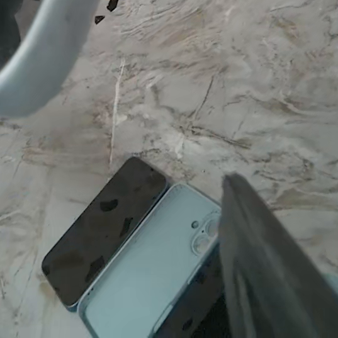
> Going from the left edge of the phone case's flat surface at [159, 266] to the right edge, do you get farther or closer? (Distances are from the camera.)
Closer.
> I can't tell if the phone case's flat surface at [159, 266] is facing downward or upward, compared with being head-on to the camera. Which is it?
Up.
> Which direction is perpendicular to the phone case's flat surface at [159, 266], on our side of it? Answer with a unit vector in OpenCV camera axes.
(-0.38, -0.62, -0.69)
